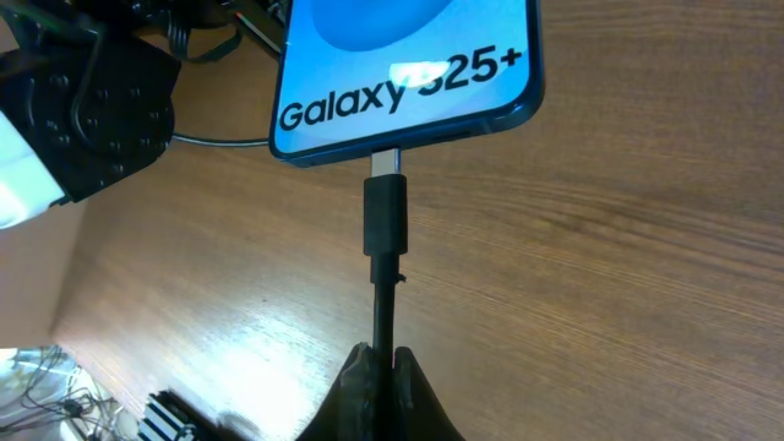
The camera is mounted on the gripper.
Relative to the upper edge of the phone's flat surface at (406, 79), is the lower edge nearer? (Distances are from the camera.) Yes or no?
Yes.
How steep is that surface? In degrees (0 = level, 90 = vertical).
5 degrees.
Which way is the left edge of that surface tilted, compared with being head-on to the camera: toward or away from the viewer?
Away.
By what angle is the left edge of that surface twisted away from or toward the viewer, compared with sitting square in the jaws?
27 degrees away.
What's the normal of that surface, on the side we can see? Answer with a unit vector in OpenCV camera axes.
(-0.45, -0.25, -0.86)
